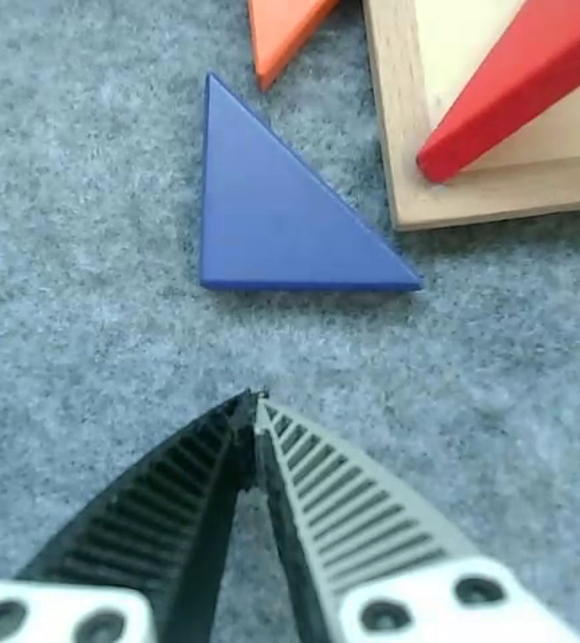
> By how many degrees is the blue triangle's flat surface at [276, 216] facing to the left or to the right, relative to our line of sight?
4 deg left
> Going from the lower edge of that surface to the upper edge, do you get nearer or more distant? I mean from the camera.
more distant
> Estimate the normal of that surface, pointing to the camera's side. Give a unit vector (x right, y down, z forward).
(-0.05, -0.08, -1.00)
